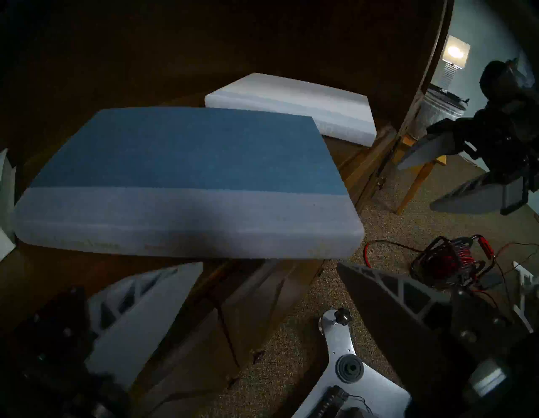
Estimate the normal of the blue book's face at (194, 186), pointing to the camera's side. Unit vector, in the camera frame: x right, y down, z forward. (0.11, -0.67, -0.74)
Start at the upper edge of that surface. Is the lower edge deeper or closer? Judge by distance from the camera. closer
